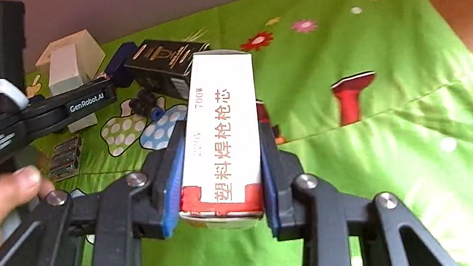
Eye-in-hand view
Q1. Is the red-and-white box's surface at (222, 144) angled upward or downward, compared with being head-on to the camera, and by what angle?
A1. Up by 24 degrees

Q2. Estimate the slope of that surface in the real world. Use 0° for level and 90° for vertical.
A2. 18 degrees

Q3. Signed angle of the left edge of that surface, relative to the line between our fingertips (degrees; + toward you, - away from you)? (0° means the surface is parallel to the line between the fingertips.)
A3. -5

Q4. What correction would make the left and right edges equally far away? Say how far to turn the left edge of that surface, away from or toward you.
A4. Turn it toward me by 5 degrees

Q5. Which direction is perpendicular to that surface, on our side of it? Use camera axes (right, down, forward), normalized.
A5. (-0.04, -0.44, -0.90)

